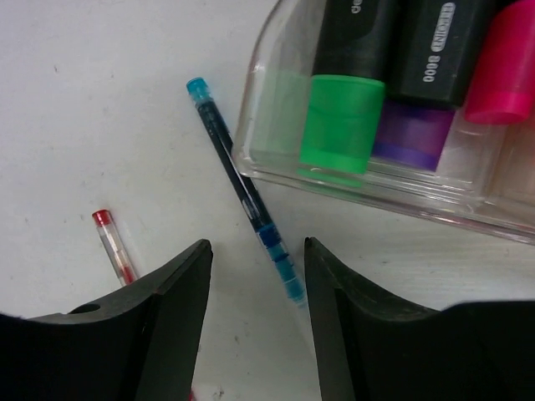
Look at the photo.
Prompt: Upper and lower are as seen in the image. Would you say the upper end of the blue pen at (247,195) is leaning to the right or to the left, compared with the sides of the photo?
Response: Left

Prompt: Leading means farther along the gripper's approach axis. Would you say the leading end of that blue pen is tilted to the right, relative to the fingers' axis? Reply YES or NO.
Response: NO

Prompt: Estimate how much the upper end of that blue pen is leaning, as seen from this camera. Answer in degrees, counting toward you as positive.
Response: -5

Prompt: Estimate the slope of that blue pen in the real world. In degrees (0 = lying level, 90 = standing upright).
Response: 1°

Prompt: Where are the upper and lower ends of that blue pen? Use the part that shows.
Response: (189,81) and (304,306)

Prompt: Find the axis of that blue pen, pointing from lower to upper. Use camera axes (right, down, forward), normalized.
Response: [-0.45, -0.89, 0.03]

